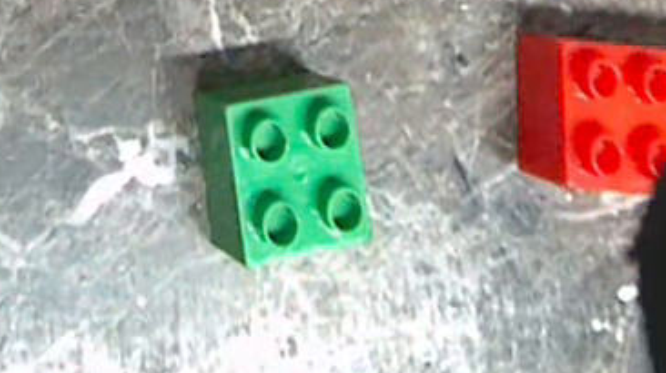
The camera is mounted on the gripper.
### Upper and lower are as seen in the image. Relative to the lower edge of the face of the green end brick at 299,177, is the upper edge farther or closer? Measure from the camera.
closer

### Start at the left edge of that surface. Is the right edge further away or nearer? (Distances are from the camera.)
further away

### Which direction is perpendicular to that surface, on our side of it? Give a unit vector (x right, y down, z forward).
(0.44, 0.16, -0.88)

